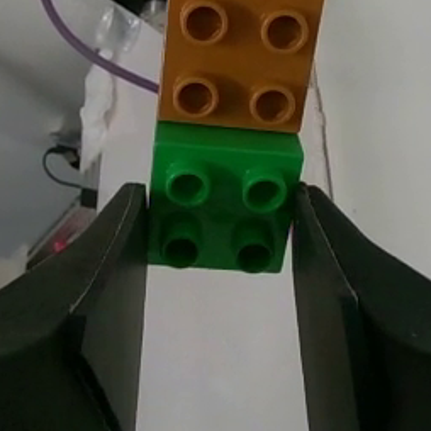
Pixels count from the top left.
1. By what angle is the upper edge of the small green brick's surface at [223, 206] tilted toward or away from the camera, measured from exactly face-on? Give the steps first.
Normal (right, down, forward): (0.00, 0.46, -0.89)
Result: 26° toward
